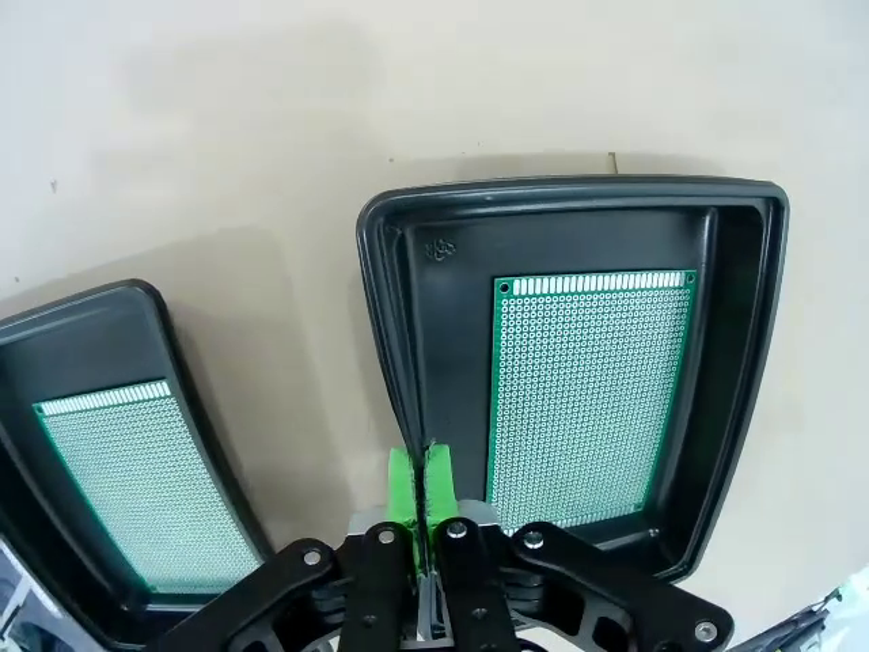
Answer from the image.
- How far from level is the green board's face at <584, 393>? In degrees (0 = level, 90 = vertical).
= 4°.
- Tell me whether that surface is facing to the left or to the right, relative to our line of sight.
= Right.
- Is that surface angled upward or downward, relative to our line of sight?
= Down.
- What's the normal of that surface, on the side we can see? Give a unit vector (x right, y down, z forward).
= (0.19, 0.39, -0.90)
